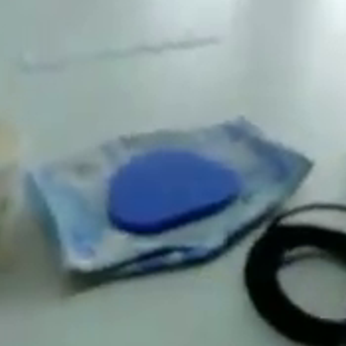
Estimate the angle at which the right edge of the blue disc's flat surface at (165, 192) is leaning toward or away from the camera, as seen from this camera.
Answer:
Away by 11 degrees.
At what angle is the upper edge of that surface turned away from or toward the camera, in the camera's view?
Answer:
Away by 46 degrees.
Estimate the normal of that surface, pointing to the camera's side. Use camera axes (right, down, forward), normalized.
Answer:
(0.15, -0.74, -0.65)
